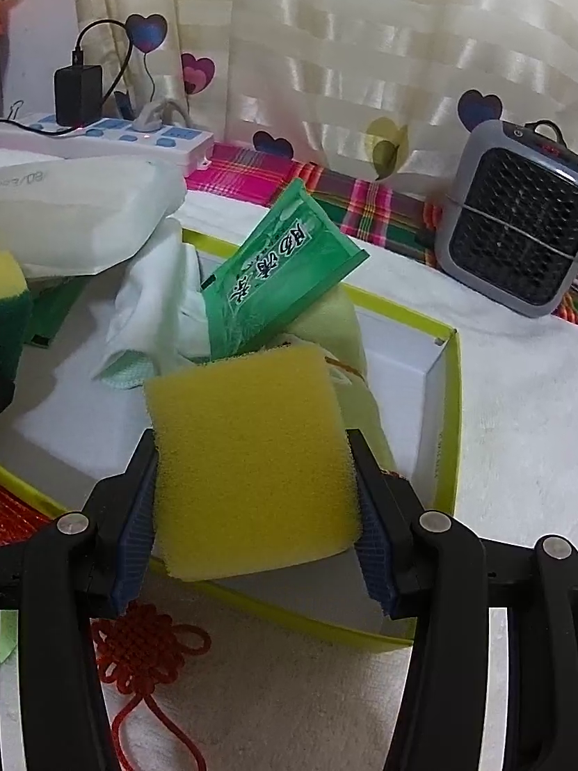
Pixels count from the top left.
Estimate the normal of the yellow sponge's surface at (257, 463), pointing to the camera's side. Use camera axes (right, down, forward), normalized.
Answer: (-0.05, -0.47, -0.88)
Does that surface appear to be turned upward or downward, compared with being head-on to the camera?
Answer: upward
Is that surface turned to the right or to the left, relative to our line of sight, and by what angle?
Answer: to the left by 7 degrees
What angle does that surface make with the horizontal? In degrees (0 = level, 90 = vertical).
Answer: 18 degrees
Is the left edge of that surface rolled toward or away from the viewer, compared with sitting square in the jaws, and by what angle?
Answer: away from the viewer by 8 degrees
